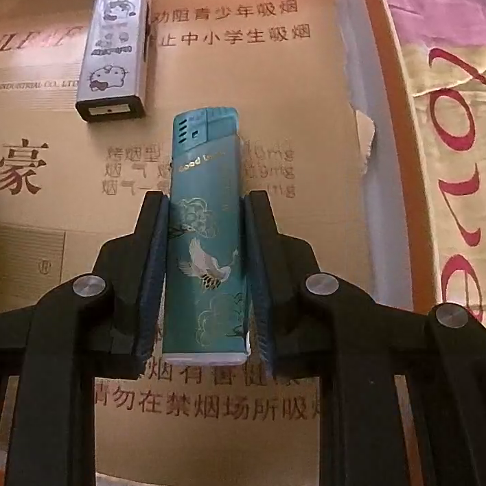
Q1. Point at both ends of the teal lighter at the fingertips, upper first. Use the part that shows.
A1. (208, 106) and (203, 365)

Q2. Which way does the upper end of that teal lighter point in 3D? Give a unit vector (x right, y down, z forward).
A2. x=-0.03, y=-0.92, z=0.38

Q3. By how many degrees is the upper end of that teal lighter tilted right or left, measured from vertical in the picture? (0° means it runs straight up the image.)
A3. 1° right

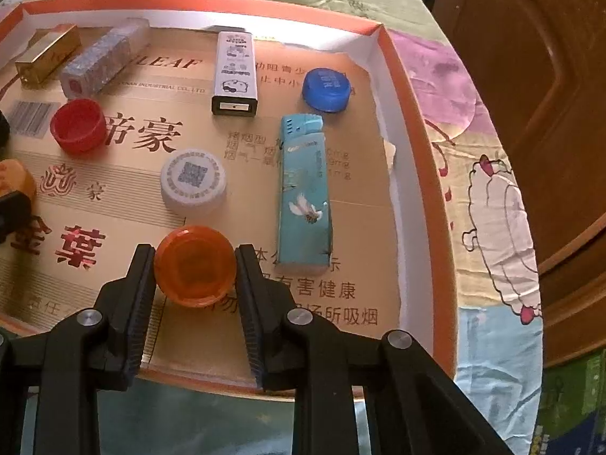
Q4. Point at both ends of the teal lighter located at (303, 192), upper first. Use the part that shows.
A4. (301, 114) and (302, 271)

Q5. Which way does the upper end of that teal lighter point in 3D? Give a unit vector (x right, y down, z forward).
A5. x=0.00, y=-0.91, z=0.41

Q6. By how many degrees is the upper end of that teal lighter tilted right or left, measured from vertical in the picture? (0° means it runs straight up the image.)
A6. 0°

